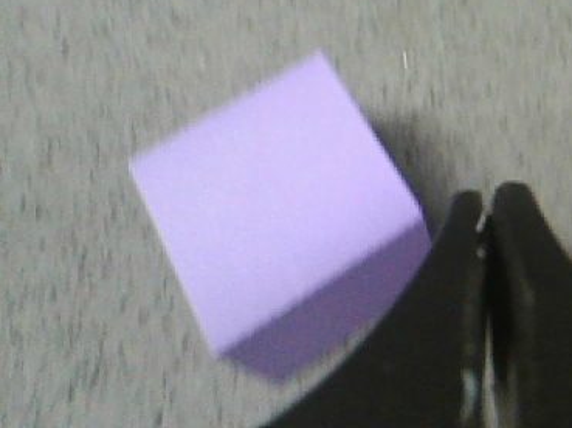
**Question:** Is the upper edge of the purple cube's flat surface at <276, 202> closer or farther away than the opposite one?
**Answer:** Farther away.

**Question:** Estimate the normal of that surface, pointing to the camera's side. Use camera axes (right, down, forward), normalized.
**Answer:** [-0.24, -0.28, -0.93]

